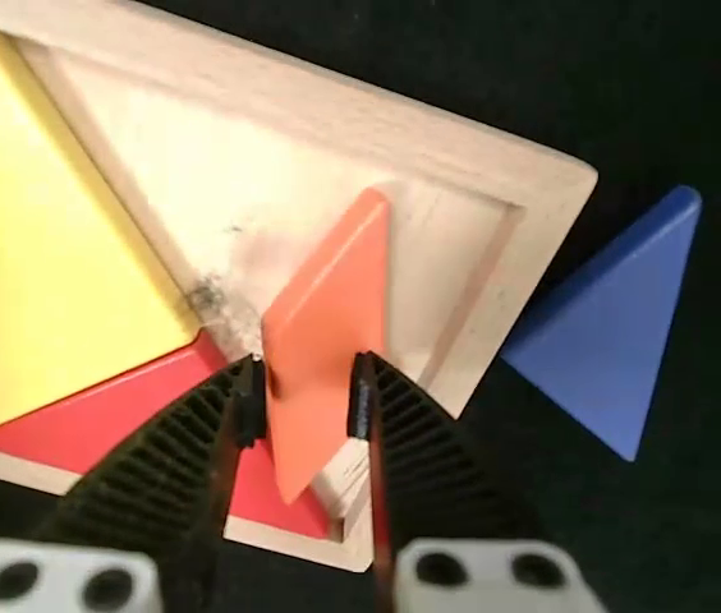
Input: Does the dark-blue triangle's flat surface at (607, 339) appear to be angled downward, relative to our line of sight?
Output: yes
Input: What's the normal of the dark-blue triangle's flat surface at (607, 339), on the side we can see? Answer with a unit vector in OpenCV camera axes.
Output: (0.03, 0.50, -0.86)
